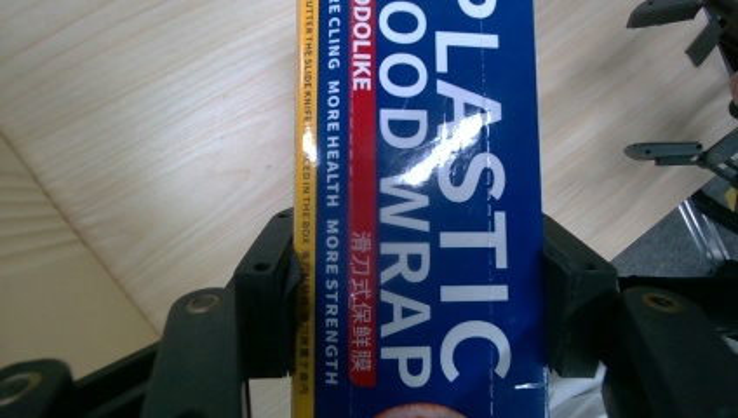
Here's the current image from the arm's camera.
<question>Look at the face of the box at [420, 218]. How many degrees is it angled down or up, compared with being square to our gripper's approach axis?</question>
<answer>24 degrees up</answer>
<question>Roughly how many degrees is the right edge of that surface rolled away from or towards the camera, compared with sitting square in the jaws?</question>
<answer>3 degrees away</answer>
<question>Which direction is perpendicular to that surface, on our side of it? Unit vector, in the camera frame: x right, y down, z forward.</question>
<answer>(0.04, -0.12, -0.99)</answer>
